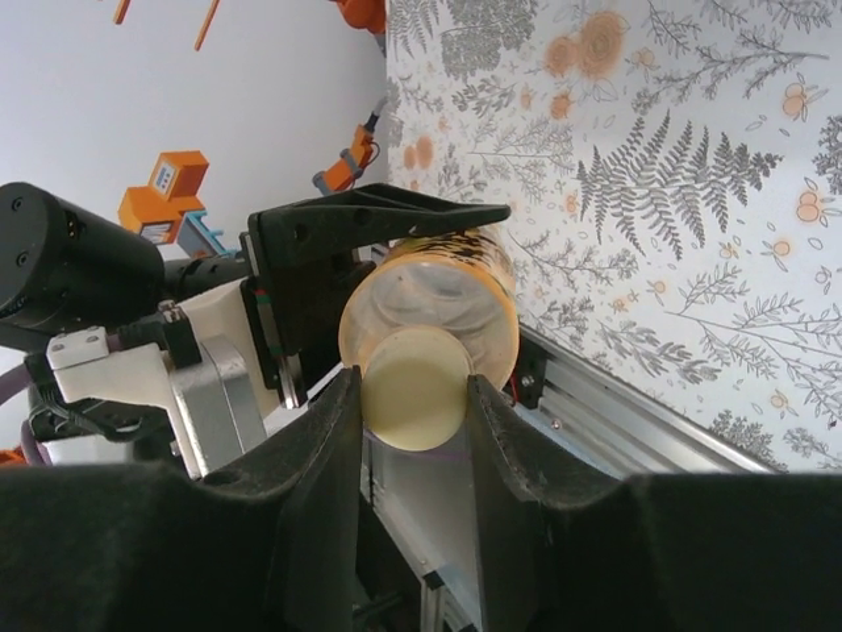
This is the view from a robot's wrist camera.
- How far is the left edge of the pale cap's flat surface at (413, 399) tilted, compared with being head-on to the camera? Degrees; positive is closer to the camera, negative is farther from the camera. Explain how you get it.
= Normal (right, down, forward): [0.04, 0.21, -0.98]
Result: 1
